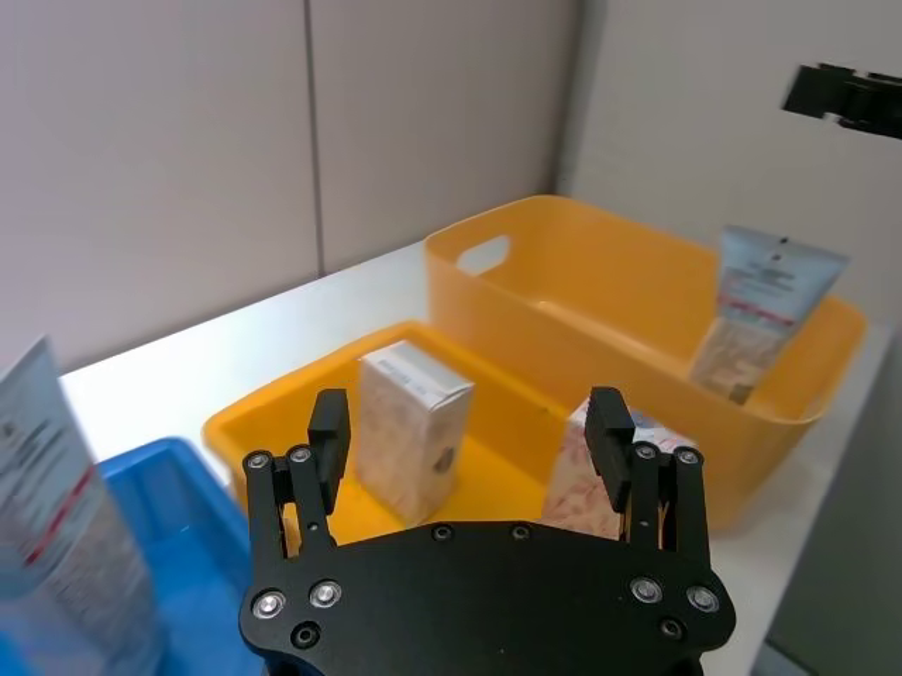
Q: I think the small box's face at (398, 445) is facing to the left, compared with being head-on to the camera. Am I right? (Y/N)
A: Y
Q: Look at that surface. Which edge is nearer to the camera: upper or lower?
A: upper
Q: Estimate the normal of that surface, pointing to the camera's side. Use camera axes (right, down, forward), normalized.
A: [-0.72, 0.28, -0.64]
